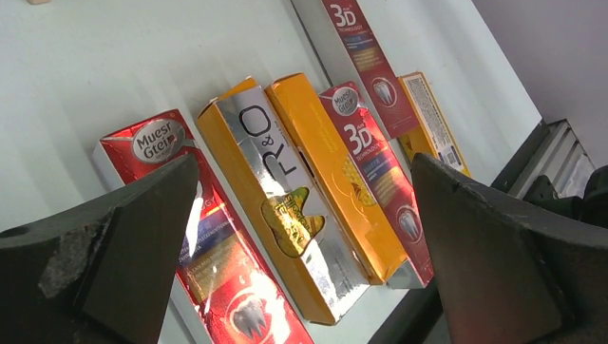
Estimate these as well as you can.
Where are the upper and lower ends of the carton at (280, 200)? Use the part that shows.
(223, 93) and (343, 318)

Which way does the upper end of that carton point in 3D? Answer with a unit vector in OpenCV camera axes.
(-0.48, -0.88, -0.08)

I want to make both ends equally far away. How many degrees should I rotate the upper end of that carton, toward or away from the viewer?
turn it away from the viewer by 7°

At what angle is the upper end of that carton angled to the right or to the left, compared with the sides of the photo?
to the left by 28°

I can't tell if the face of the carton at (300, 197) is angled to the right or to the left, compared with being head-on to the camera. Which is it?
to the right

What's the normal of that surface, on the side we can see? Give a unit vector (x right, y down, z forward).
(0.55, -0.24, -0.80)

